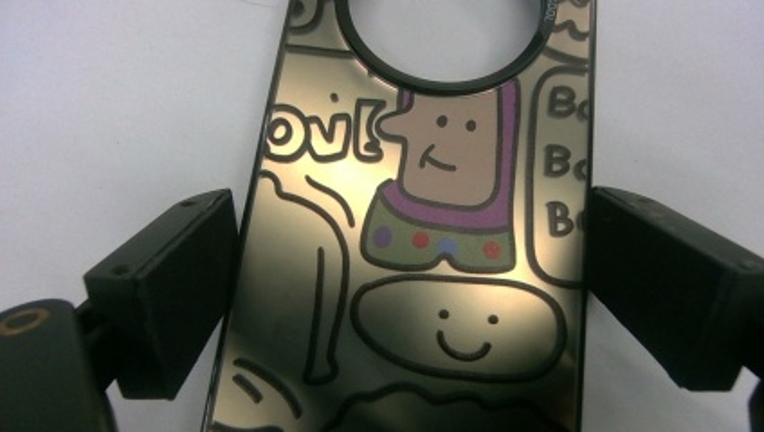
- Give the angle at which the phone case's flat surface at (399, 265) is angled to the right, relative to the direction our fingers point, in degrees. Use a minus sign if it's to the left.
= 0
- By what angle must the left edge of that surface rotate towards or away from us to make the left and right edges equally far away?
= Turn it 3 deg away from us
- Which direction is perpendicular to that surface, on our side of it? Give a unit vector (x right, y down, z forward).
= (0.01, -0.22, -0.98)
